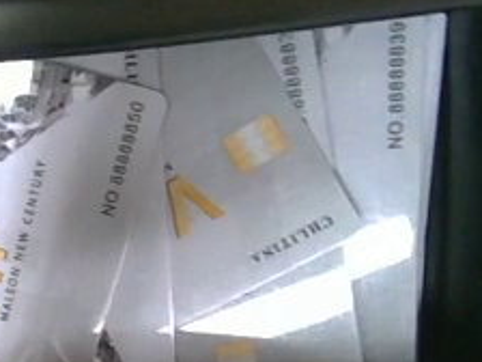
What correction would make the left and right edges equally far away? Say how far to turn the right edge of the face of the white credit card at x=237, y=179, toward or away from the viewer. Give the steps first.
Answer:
Normal (right, down, forward): x=0.25, y=0.22, z=-0.94
Result: turn it toward the viewer by 15 degrees
